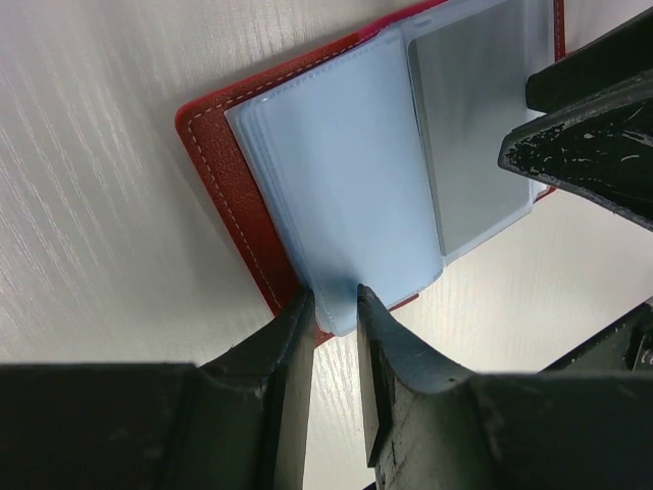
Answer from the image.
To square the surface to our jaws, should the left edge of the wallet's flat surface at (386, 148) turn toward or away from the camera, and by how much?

turn it 29 degrees away from the camera

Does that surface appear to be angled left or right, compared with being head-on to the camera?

right

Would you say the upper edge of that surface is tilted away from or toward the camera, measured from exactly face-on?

toward

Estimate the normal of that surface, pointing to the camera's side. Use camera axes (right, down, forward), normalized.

(0.46, 0.37, -0.81)

